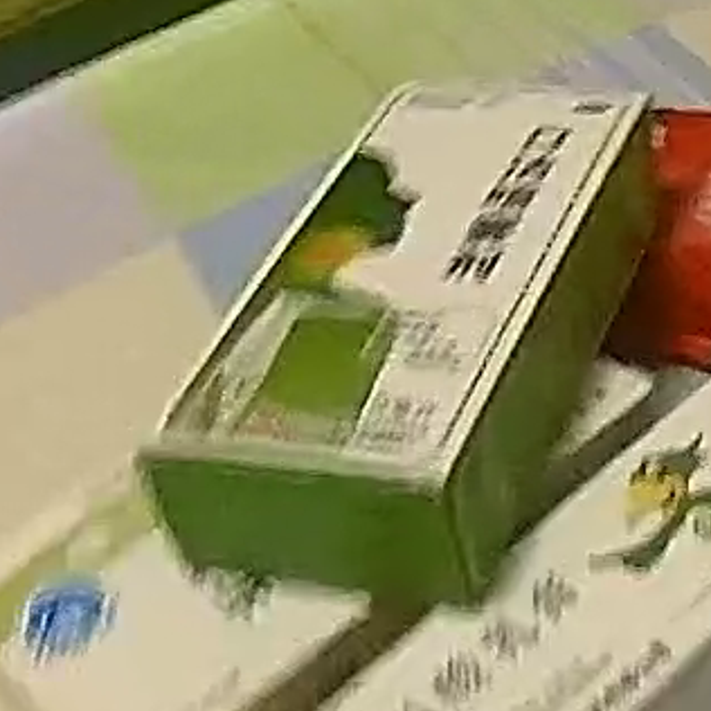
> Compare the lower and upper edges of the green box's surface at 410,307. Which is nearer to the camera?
lower
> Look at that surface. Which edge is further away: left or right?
left
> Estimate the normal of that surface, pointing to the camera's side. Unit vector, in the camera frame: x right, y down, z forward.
[-0.21, -0.77, -0.61]
